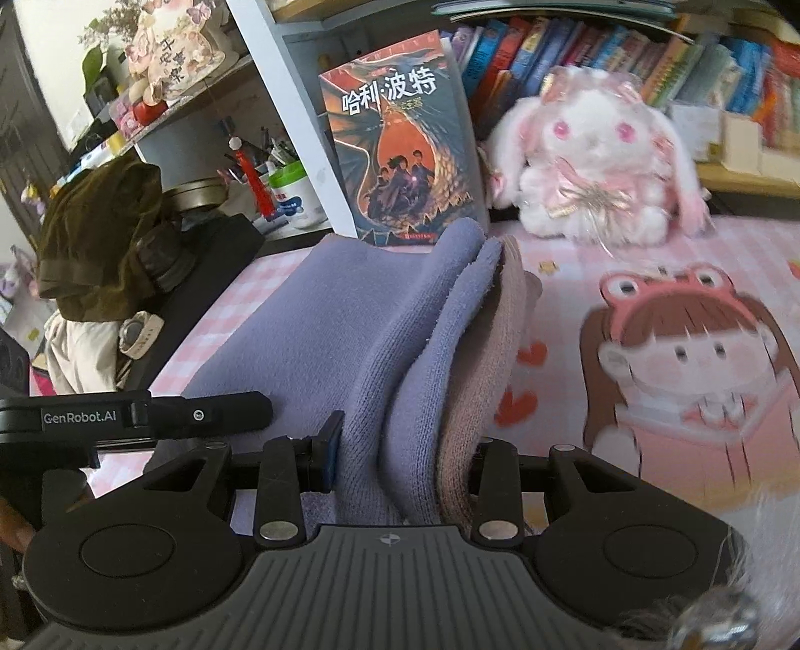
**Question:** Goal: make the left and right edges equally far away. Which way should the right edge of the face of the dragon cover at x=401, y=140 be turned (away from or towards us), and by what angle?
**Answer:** turn it away from us by 32°

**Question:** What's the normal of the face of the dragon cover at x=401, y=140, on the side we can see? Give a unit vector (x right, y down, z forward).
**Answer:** x=-0.54, y=0.47, z=-0.70

